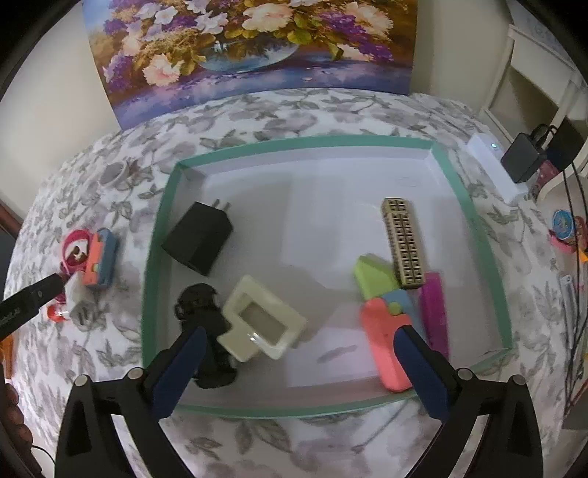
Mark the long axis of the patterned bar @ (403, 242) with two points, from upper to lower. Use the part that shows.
(391, 196) and (412, 288)
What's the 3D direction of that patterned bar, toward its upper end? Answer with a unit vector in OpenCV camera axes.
(-0.01, -0.88, 0.47)
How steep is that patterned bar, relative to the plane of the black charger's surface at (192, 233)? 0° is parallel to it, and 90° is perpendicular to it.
4°
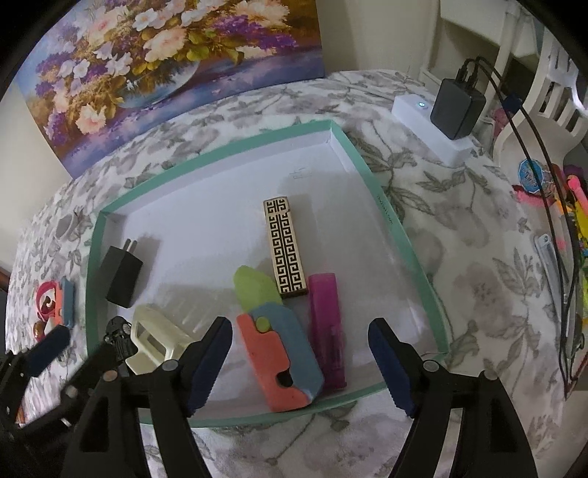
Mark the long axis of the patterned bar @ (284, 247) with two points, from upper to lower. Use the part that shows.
(275, 197) and (292, 296)
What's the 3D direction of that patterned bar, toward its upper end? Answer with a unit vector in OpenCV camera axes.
(-0.17, -0.87, 0.45)
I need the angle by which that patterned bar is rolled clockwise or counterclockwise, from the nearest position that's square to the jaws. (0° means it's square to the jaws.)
counterclockwise by 13°
